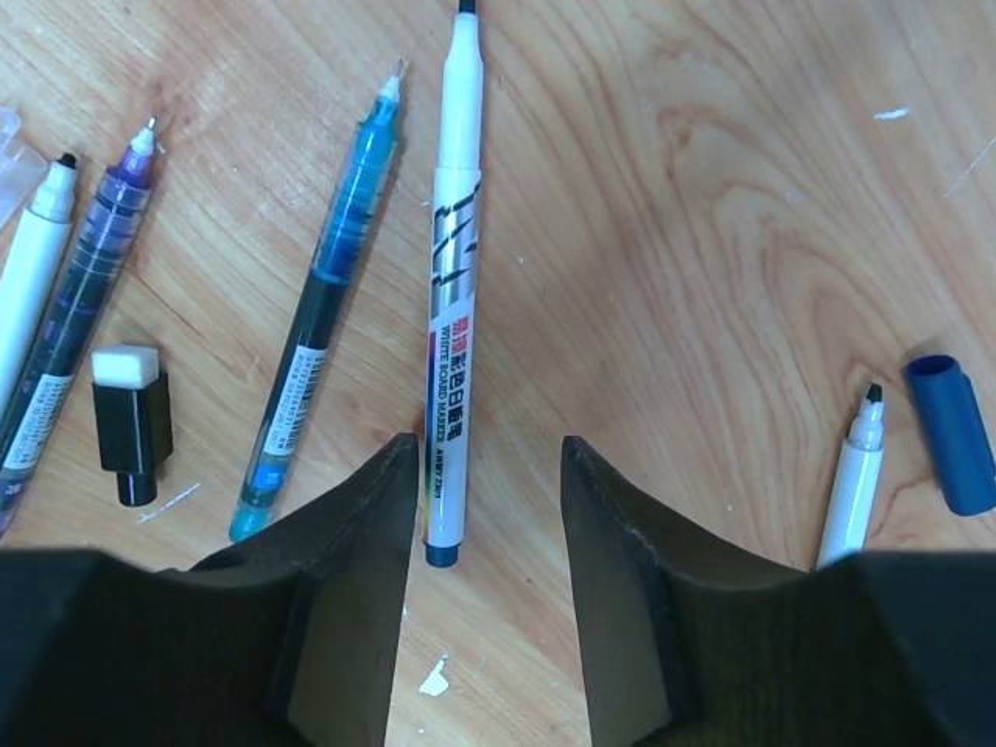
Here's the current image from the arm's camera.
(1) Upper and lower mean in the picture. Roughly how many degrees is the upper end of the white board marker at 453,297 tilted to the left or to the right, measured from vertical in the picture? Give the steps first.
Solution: Ends: upper 466,0; lower 441,567
Result: 2° right
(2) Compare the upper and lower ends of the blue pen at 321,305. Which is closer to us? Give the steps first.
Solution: Ends: lower 242,543; upper 402,66
Axis, upper to lower (right, down, forward): x=-0.39, y=0.88, z=0.29
Result: upper
